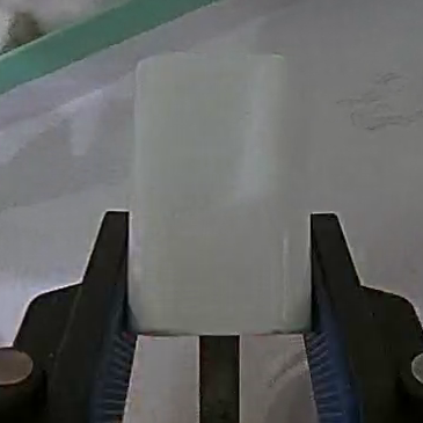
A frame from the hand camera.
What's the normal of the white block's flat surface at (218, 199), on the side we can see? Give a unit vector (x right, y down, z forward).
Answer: x=-0.04, y=-0.11, z=-0.99
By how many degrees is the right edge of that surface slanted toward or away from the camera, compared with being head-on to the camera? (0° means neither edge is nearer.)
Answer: Toward the camera by 1°
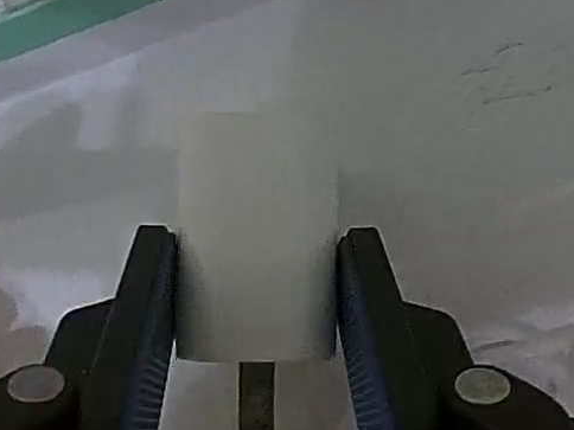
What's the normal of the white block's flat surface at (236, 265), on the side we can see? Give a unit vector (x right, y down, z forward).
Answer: x=-0.15, y=-0.05, z=-0.99
